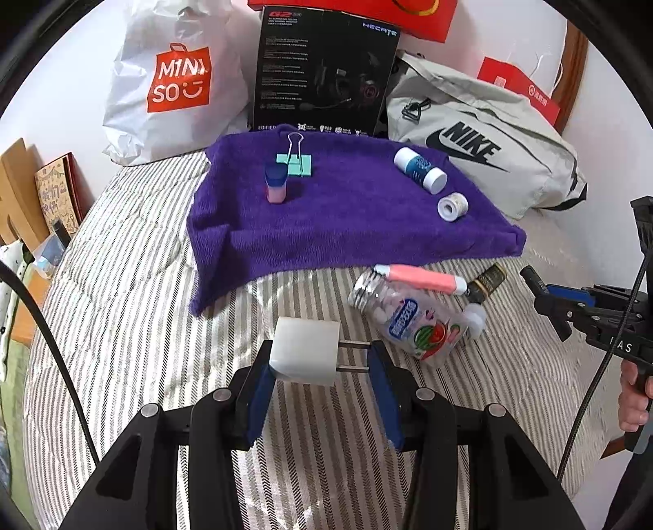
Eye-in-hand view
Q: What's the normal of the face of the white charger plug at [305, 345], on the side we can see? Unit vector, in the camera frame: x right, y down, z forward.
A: [0.02, -0.59, -0.80]
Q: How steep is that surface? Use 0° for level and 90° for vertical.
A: 9°
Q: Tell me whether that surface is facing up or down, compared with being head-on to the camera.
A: Up
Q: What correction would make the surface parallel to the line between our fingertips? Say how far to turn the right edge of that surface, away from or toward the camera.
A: 0°
